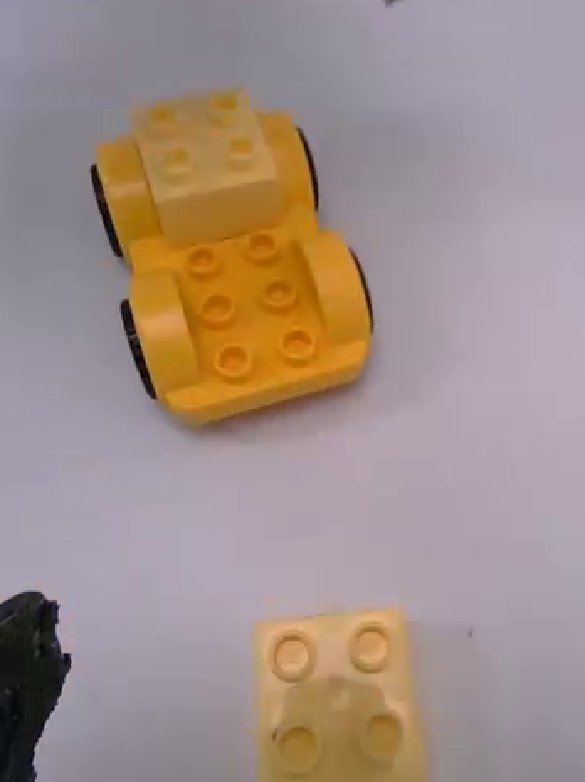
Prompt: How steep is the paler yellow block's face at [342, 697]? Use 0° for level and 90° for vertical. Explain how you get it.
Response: Normal (right, down, forward): (-0.03, -0.47, -0.88)
Up: (-0.03, -0.45, -0.89)
Result: 1 degree

